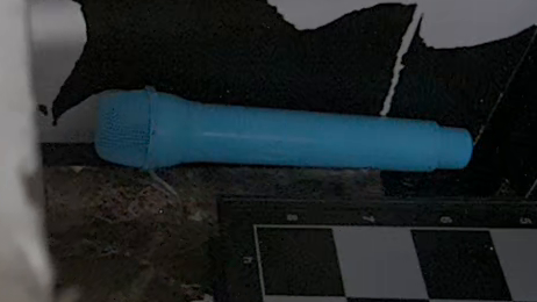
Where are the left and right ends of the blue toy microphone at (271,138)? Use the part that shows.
(96,127) and (472,150)
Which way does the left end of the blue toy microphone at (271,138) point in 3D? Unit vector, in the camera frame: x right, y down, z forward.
[-0.94, -0.06, -0.32]
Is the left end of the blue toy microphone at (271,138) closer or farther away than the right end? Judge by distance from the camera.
Closer
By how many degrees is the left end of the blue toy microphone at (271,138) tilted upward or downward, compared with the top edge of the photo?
4° up
